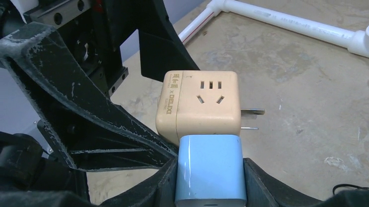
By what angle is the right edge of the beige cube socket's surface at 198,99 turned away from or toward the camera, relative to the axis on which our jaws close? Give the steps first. Normal (right, down, forward): (-0.11, -0.63, -0.77)
Line between the fingertips: (0.99, -0.01, -0.13)
Result: 0 deg
